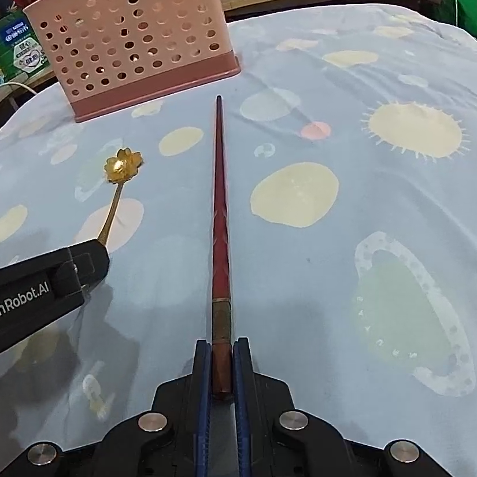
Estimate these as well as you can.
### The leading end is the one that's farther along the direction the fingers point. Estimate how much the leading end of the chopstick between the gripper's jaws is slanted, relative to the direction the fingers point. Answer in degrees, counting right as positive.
-1

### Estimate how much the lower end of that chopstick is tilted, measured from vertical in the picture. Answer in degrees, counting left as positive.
-1

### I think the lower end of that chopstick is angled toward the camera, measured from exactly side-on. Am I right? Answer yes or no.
yes

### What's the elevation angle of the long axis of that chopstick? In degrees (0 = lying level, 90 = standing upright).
1 degree

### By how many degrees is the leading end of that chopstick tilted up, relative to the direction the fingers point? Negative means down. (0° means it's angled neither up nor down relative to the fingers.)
33

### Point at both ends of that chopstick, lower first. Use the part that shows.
[222, 398] and [219, 96]

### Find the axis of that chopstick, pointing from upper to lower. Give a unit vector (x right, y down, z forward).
[0.04, 0.70, -0.71]

